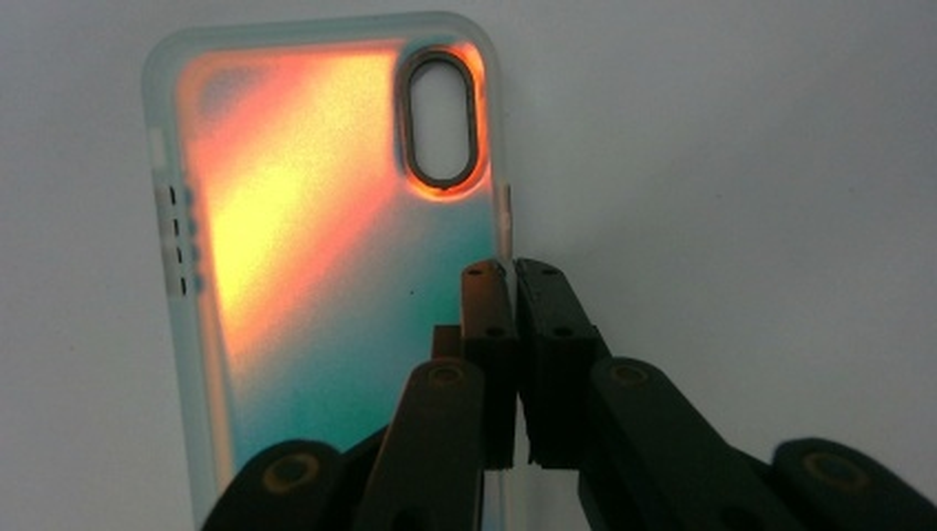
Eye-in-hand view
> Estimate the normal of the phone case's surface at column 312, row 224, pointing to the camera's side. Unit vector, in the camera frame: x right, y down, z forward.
(0.02, 0.10, -0.99)
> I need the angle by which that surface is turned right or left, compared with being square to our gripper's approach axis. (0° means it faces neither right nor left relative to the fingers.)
right by 1°
